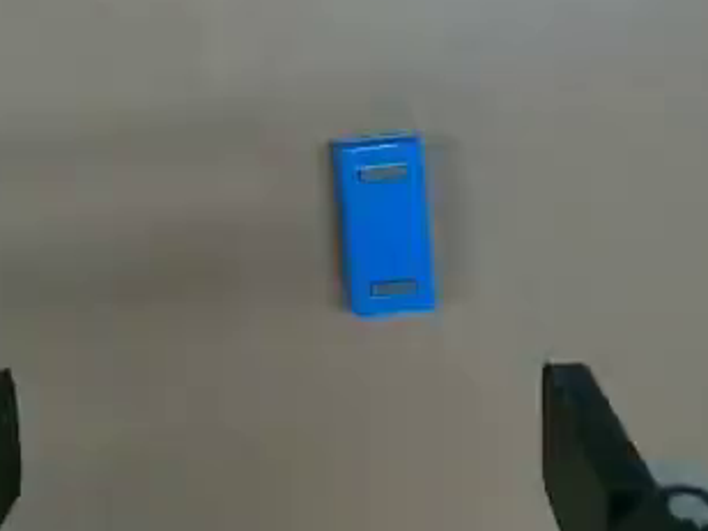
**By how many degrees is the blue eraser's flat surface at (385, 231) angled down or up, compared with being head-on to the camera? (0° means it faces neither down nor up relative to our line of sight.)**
down by 13°

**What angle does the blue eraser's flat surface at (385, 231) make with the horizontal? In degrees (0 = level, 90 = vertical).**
2°

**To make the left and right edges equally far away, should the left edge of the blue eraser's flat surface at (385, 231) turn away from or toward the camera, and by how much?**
turn it away from the camera by 5°

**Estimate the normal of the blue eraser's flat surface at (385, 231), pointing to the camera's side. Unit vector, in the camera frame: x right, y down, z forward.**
(0.05, 0.26, -0.96)

